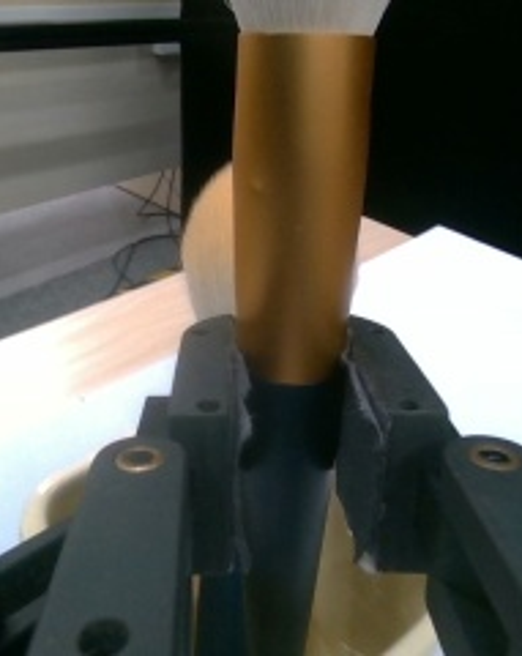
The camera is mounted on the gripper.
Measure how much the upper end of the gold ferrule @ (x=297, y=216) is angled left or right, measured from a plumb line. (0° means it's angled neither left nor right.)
Left by 3 degrees.
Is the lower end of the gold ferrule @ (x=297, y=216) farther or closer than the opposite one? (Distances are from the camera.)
Farther.
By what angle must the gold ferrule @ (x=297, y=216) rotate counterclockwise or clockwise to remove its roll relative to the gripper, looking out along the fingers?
Turn it counterclockwise by 2 degrees.
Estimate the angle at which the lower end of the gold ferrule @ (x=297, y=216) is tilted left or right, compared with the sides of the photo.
Left by 4 degrees.
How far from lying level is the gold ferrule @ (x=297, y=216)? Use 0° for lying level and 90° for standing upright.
76 degrees.
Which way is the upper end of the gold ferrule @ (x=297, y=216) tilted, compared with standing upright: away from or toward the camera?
Away from the camera.
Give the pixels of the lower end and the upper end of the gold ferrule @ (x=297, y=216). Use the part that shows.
(x=286, y=382) and (x=309, y=33)
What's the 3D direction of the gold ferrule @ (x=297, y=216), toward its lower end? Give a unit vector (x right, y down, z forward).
(-0.05, 0.94, 0.34)
